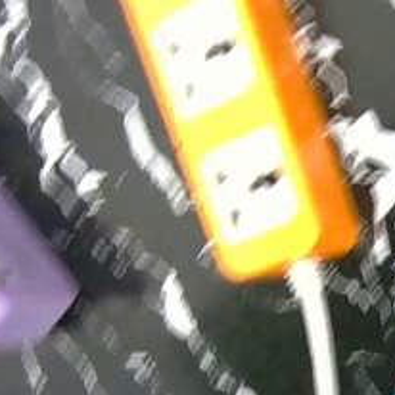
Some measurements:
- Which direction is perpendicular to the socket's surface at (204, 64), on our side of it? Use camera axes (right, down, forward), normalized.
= [-0.61, -0.01, -0.79]
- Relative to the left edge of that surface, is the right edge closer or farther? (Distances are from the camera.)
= Closer
